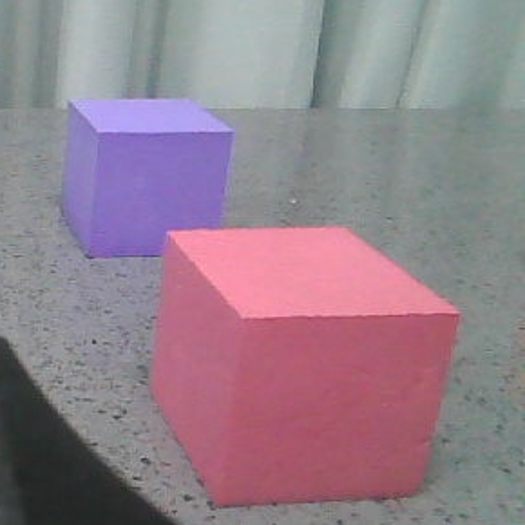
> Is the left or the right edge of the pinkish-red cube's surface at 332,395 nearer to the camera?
the left edge
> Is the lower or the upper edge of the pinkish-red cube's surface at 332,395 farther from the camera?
the lower edge
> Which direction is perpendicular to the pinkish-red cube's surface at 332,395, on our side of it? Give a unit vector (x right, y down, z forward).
[0.38, 0.41, -0.83]
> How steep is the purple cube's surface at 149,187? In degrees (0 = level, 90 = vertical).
90°
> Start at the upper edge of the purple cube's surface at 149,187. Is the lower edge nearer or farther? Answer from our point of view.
farther
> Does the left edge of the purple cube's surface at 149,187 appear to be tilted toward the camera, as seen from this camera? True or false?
true
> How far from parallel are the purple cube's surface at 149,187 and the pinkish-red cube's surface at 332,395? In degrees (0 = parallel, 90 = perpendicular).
1°
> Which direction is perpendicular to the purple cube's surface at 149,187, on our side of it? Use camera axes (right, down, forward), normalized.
[0.37, 0.42, -0.83]
